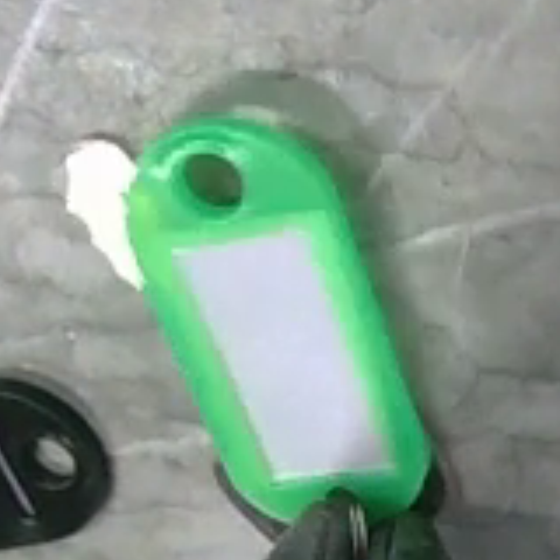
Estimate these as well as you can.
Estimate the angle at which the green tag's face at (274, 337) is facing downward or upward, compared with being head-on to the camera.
Downward by 33 degrees.
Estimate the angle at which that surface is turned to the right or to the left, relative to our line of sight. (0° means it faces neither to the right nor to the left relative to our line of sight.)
To the left by 16 degrees.
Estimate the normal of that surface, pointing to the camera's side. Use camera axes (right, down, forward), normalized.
x=-0.23, y=0.49, z=-0.84
